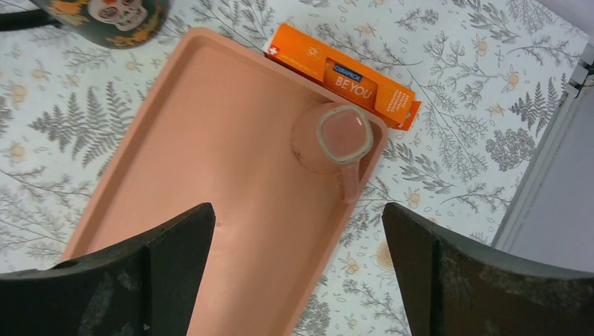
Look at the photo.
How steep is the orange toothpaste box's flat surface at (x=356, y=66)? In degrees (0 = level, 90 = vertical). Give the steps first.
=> Normal (right, down, forward): [0.13, 0.06, -0.99]
Up: [0.13, 0.02, -0.99]
Result: 2 deg
